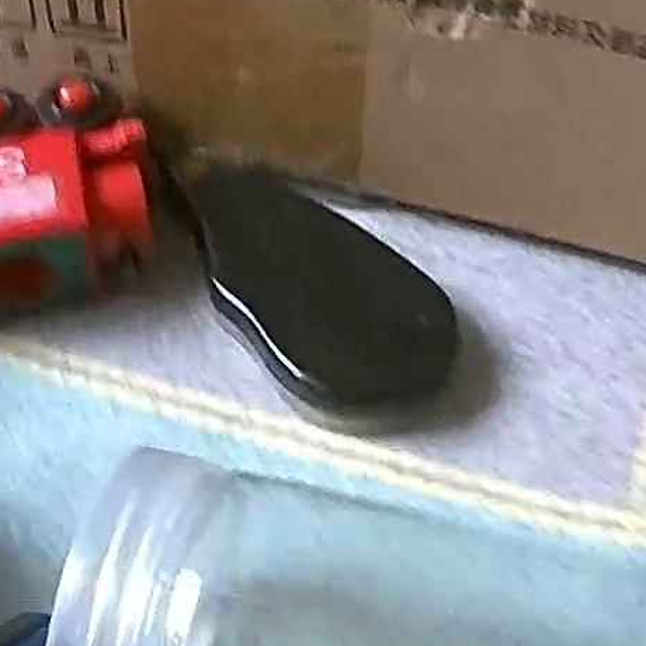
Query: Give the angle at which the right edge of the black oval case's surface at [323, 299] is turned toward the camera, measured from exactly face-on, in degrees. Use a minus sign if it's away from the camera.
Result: -3
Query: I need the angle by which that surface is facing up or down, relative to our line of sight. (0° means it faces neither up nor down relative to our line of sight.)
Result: up by 40 degrees
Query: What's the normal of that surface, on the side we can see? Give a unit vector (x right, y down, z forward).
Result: (0.04, -0.63, -0.78)
